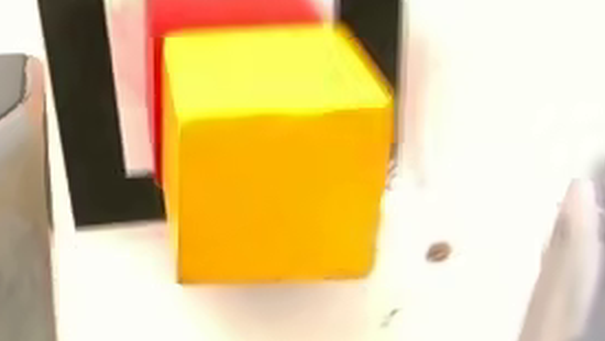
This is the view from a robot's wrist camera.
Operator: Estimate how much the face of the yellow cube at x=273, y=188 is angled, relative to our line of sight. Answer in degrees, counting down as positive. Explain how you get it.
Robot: Normal (right, down, forward): [0.21, 0.49, -0.84]
Result: 31
